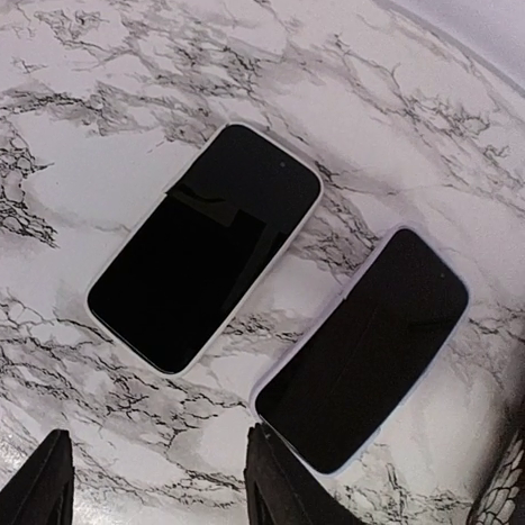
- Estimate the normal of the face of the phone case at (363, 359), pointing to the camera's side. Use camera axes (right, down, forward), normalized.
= [0.13, -0.19, -0.97]
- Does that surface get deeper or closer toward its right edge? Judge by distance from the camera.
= Deeper
